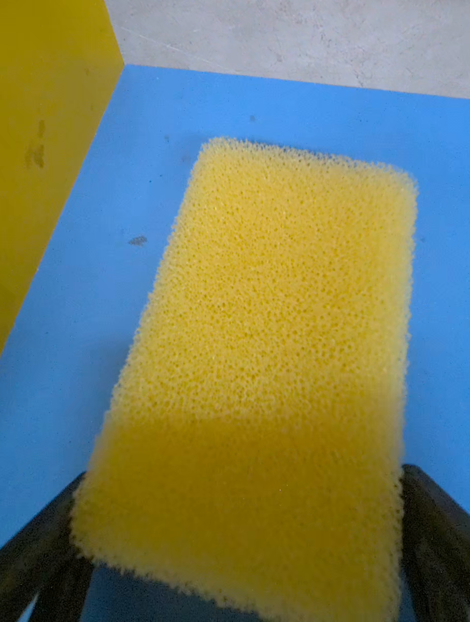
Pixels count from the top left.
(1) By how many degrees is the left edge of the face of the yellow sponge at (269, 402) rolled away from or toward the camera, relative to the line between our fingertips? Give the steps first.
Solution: Normal (right, down, forward): (-0.03, -0.35, -0.93)
Line between the fingertips: (1.00, 0.00, -0.02)
Result: 0 degrees
